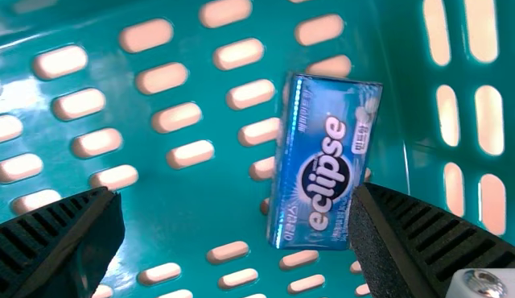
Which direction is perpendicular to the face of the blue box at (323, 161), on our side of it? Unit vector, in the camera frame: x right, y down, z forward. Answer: x=0.07, y=0.24, z=-0.97
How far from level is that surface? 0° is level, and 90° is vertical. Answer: 3 deg
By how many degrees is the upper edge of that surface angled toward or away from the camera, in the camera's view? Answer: Toward by 17 deg
